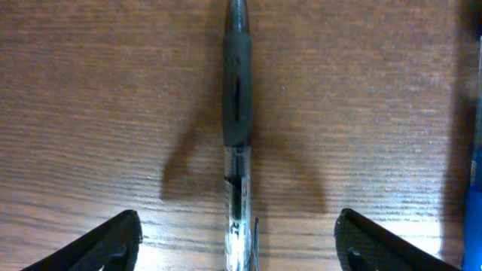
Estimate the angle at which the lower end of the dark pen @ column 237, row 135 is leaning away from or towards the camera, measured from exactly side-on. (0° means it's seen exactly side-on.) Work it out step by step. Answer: Ends: lower column 237, row 270; upper column 237, row 0
Axis, upper to lower (right, down, forward): [0.00, 1.00, 0.09]
Result: 7 degrees away.
